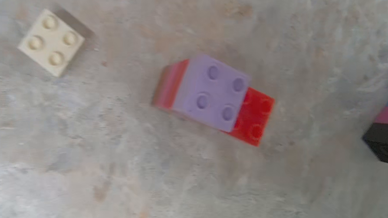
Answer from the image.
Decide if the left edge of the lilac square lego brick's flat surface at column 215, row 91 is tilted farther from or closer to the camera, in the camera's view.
closer
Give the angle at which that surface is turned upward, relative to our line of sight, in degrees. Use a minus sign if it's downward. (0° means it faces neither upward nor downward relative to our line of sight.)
-1
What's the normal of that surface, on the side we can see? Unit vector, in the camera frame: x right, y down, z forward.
x=0.40, y=0.06, z=-0.91
